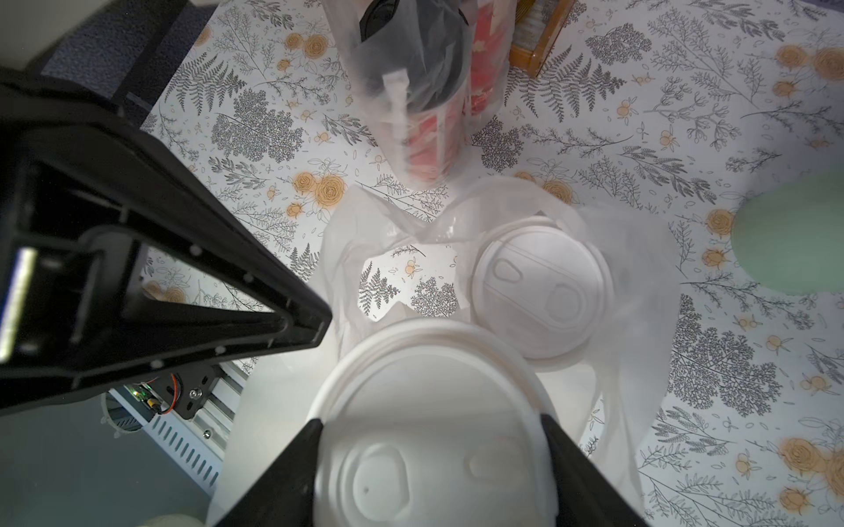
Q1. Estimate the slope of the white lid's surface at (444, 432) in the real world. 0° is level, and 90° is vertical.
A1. 10 degrees

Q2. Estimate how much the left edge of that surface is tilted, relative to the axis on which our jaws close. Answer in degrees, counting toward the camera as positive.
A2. -4

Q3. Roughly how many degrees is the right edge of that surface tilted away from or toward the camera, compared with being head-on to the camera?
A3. 1 degree toward

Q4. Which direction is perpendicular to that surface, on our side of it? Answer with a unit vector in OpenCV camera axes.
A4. (-0.09, -0.33, -0.94)

